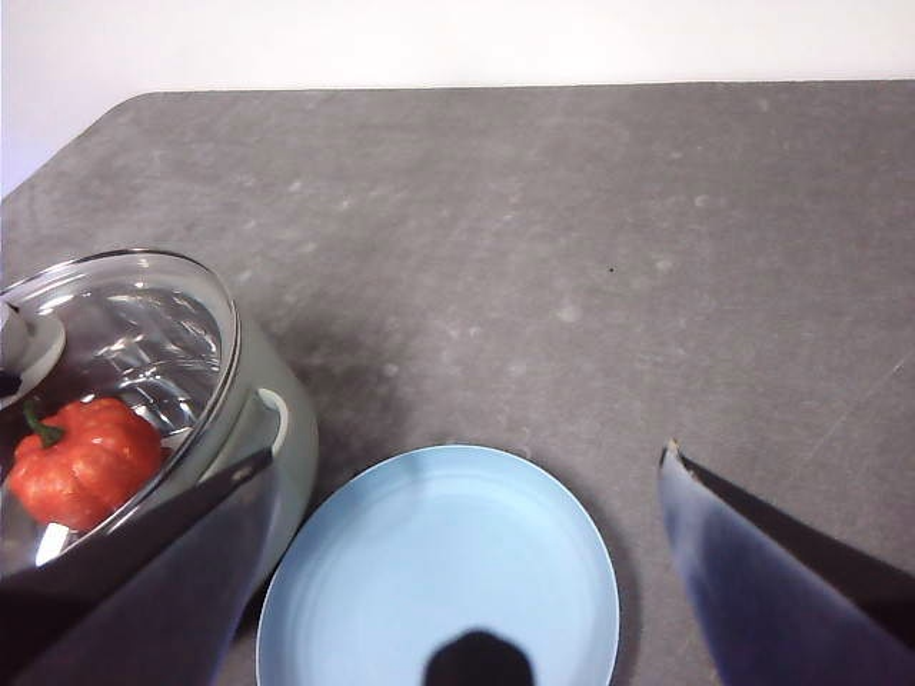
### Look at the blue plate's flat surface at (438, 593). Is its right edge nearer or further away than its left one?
nearer

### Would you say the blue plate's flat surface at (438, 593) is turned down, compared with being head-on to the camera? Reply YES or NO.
NO

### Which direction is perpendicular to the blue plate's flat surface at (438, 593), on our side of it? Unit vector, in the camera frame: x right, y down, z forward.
(-0.22, -0.64, -0.74)

